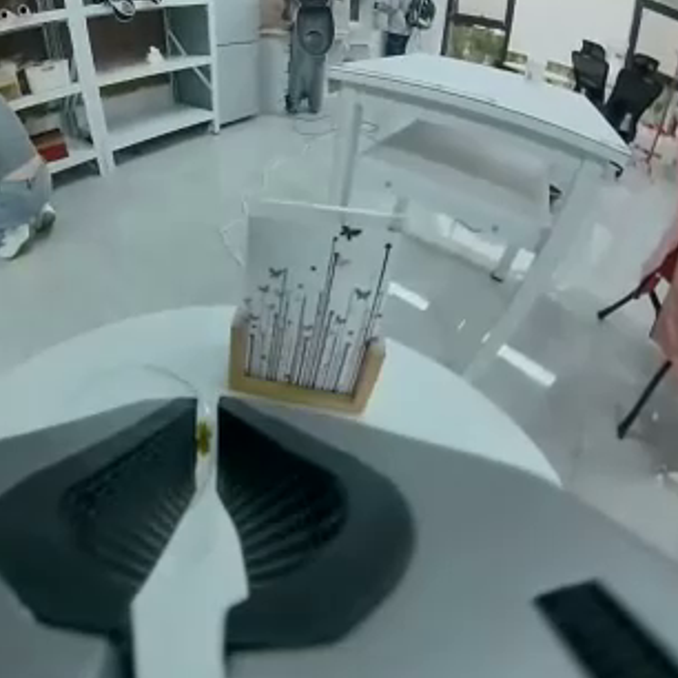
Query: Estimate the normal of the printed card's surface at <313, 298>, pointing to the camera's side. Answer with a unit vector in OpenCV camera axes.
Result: (0.00, 0.59, -0.81)
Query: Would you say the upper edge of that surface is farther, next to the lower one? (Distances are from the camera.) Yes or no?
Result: no
